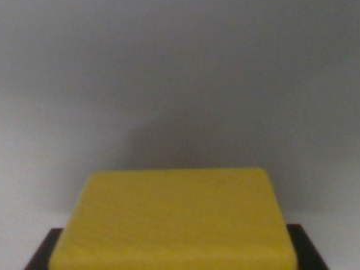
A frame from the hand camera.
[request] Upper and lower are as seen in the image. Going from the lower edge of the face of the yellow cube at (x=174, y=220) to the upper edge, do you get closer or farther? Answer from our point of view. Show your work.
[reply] Normal (right, down, forward): [-0.02, -0.93, -0.37]
Result: Farther
